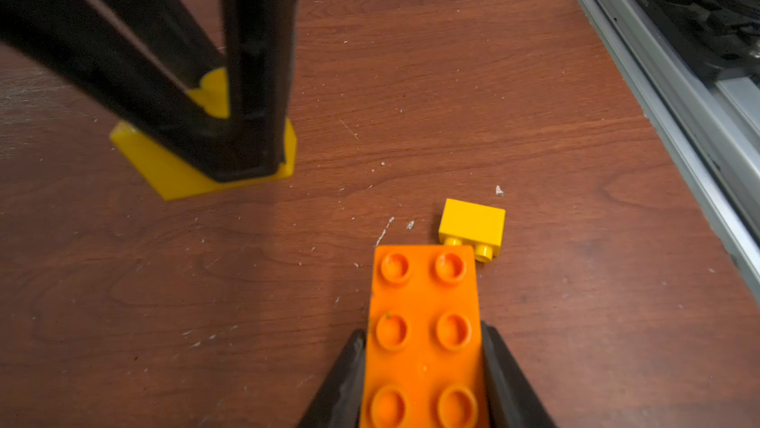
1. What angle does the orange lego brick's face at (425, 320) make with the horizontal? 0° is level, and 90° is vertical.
2 degrees.
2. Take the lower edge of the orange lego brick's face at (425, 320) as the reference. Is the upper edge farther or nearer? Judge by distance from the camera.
Farther.
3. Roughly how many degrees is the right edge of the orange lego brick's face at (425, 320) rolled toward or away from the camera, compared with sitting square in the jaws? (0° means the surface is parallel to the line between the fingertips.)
Toward the camera by 4 degrees.
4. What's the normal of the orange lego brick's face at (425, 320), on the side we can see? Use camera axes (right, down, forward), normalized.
[-0.20, -0.43, -0.88]
